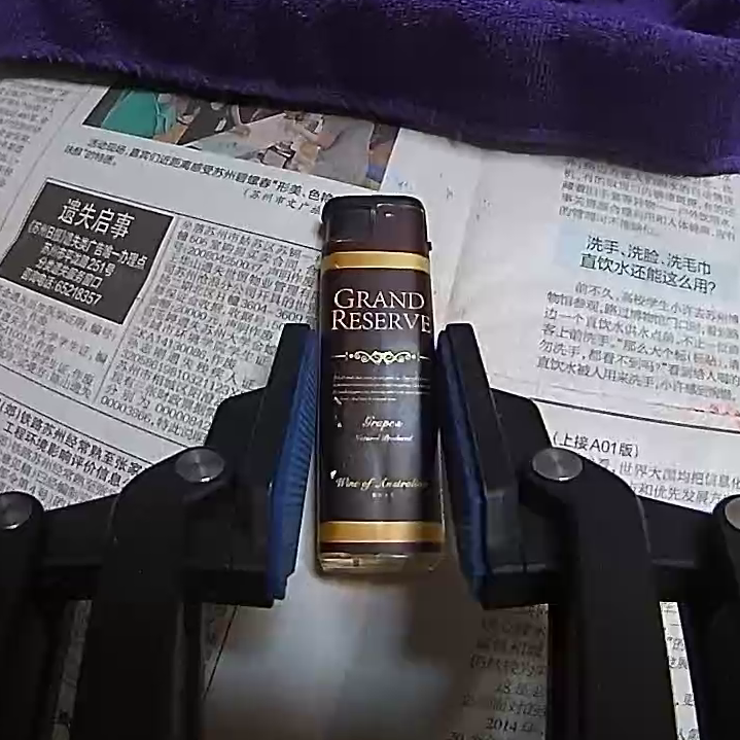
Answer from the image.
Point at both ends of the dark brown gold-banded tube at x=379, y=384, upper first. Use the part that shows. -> x=378, y=195 and x=380, y=570
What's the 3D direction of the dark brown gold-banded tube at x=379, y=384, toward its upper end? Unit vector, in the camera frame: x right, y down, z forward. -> x=0.00, y=-0.95, z=0.30
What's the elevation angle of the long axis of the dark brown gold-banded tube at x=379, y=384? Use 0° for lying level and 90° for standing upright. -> 2°.
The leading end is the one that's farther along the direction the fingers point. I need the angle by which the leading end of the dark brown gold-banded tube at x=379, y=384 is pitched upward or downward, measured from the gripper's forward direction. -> Up by 41°.
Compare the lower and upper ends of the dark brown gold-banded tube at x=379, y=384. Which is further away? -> Upper.
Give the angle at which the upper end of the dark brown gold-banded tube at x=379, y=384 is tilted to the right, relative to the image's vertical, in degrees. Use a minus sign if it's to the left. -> 0
